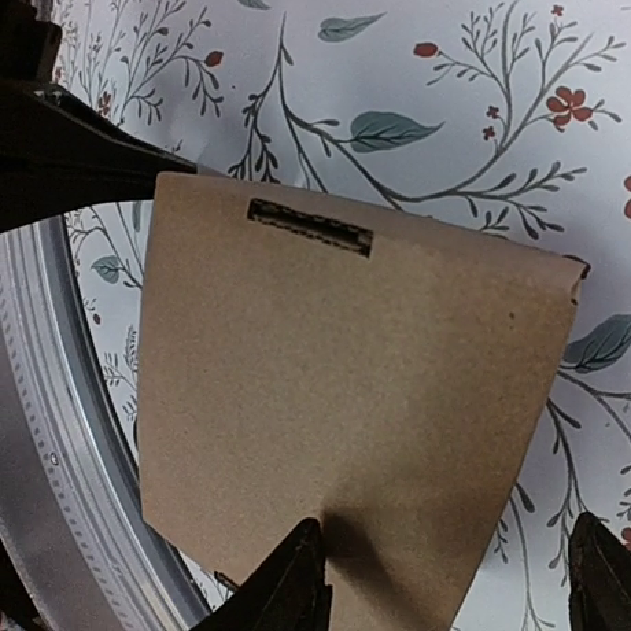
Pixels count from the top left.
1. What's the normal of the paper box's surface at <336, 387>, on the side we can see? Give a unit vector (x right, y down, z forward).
x=-0.56, y=0.15, z=-0.82
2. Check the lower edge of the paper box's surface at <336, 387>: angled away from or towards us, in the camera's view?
away
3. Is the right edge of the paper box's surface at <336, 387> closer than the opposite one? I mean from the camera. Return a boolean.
true
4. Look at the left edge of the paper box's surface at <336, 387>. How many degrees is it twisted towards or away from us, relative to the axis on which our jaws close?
away by 19°
